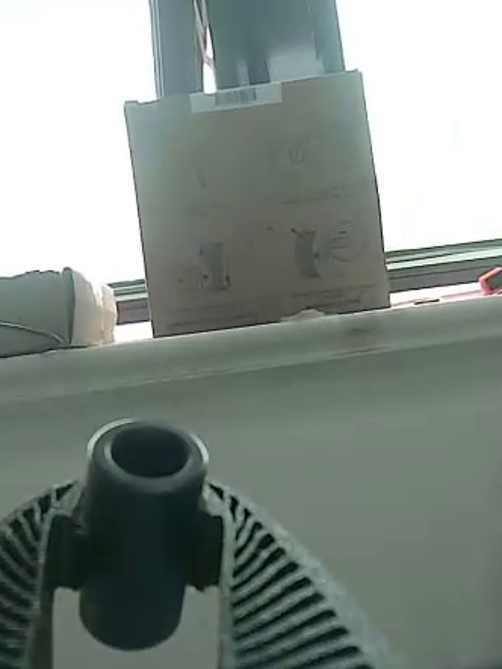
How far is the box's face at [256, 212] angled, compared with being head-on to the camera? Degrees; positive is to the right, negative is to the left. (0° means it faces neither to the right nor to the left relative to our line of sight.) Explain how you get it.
Normal (right, down, forward): x=0.13, y=-0.06, z=-0.99
Result: 8
